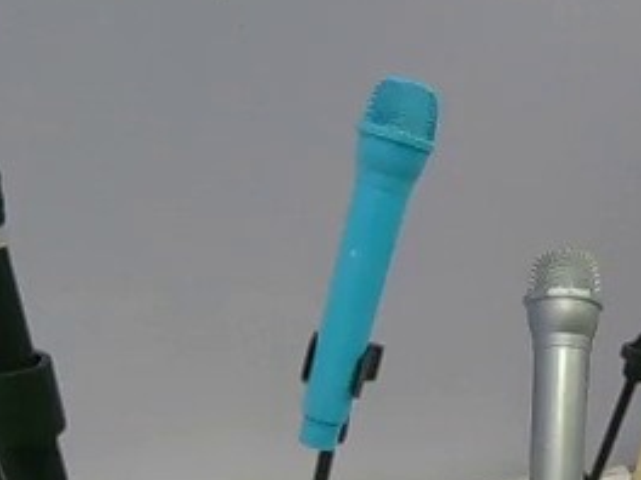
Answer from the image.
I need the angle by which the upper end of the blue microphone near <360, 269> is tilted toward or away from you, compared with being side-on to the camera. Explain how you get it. Ends: upper <411, 81>; lower <312, 448>
Axis, lower to upper (right, down, forward): x=0.26, y=-0.96, z=-0.11
Result: 8 degrees toward
